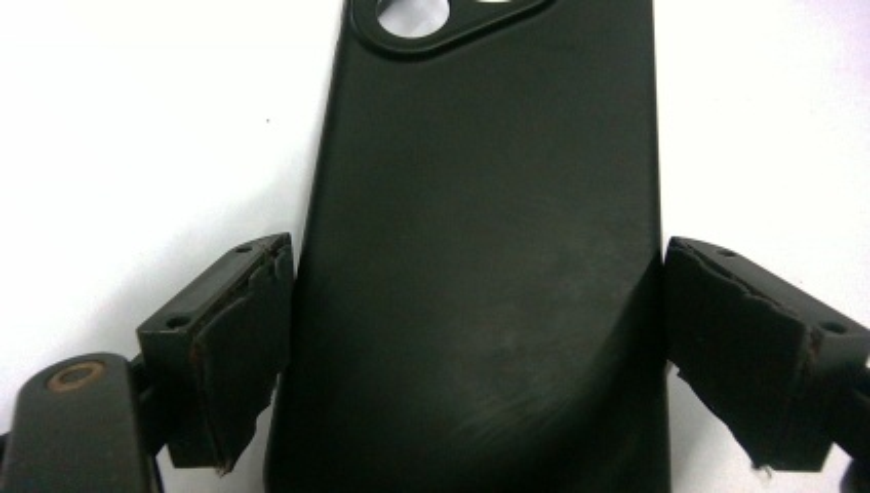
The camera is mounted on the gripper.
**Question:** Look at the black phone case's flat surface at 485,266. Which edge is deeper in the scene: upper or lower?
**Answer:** upper

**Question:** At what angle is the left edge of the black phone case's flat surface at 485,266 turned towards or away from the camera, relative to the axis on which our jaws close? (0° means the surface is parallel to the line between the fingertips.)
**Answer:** 0 deg

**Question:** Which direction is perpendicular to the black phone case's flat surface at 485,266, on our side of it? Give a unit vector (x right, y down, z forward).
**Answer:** (0.00, -0.23, -0.97)

